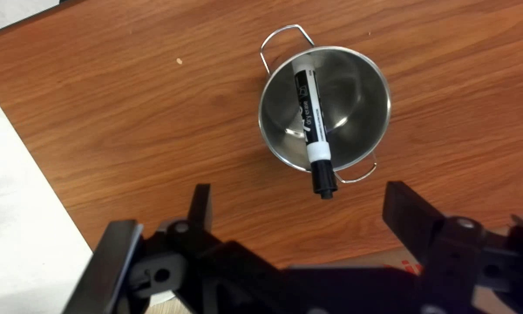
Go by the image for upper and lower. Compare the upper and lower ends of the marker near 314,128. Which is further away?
the upper end
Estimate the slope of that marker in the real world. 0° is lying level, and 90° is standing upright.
39°
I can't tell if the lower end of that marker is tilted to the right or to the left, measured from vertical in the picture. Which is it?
to the right
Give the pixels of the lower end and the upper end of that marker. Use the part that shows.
327,198 and 301,55
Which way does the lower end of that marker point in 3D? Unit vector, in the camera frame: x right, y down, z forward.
[0.13, 0.96, -0.26]
